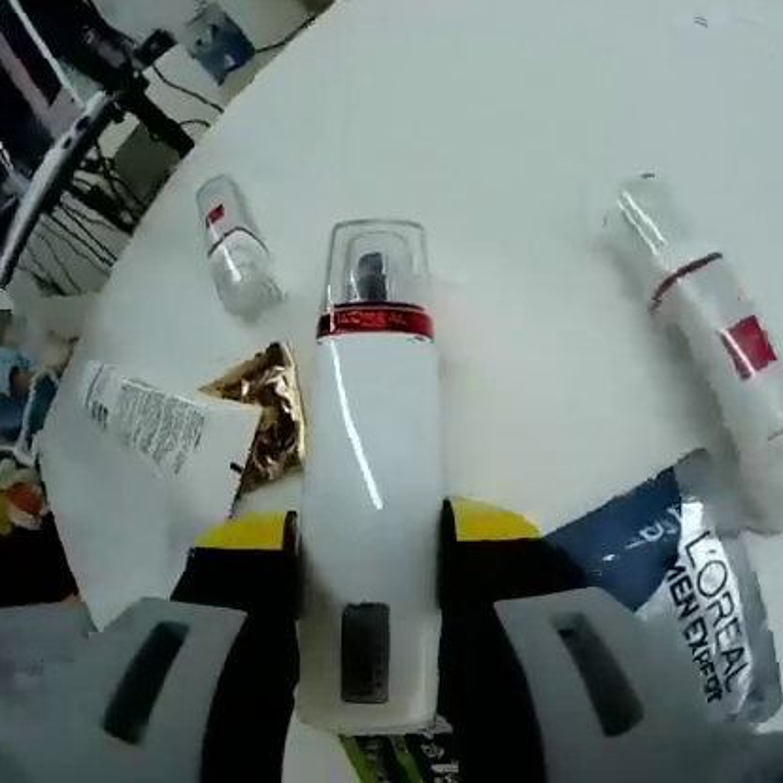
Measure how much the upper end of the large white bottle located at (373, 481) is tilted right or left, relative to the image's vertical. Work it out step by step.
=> Ends: upper (378, 221); lower (366, 734)
Result: right by 1°
